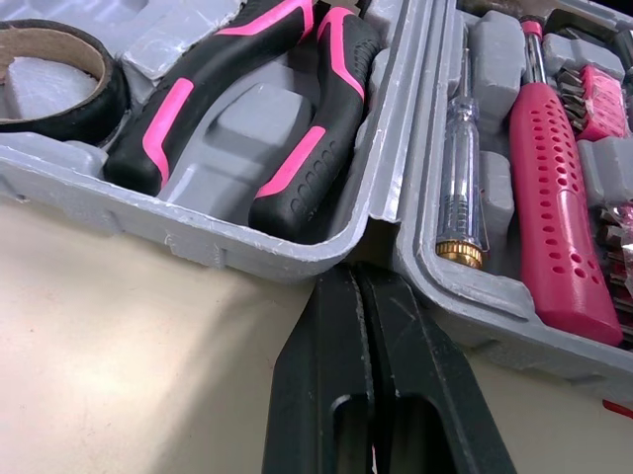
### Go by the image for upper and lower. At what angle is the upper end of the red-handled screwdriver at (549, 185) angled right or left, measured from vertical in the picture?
Left by 9°.

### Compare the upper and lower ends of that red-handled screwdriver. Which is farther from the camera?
The upper end.

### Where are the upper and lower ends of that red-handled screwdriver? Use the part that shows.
(523, 22) and (573, 345)

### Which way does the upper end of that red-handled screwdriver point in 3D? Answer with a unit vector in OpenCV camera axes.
[0.25, -0.77, 0.59]

